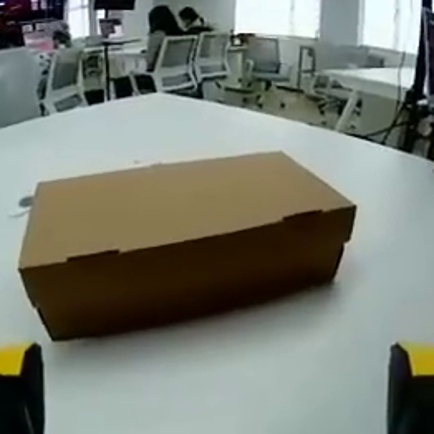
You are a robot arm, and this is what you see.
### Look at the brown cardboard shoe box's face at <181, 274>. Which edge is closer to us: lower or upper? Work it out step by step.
Normal (right, down, forward): [0.34, 0.53, -0.78]
Result: upper

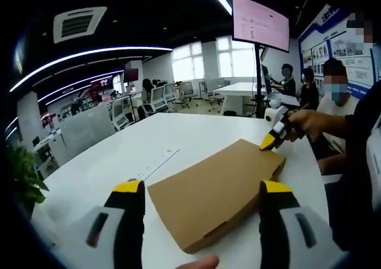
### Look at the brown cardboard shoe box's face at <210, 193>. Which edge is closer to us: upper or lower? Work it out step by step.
Normal (right, down, forward): [-0.14, -0.89, -0.44]
Result: lower

